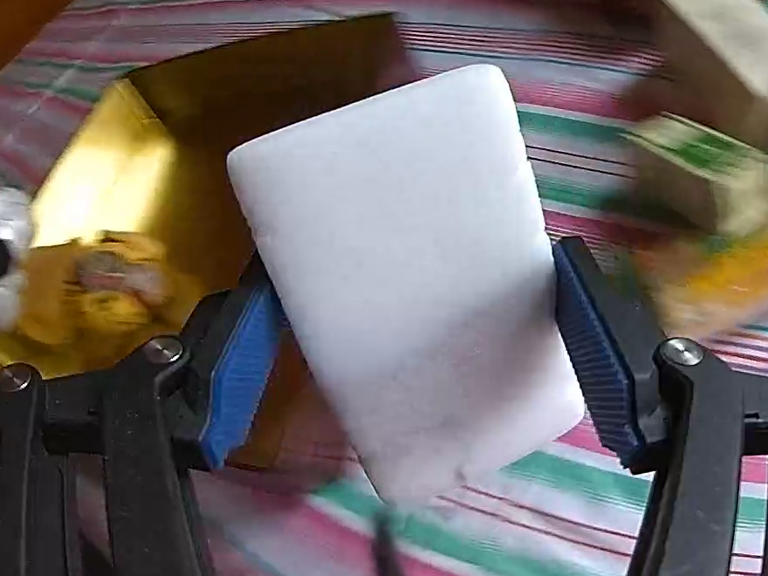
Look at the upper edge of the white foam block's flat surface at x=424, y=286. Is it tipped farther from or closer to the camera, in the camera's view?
Closer to the camera.
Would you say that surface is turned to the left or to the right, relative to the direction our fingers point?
To the right.
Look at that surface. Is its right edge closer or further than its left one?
Further.
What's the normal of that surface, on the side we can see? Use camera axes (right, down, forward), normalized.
[0.17, 0.33, -0.93]
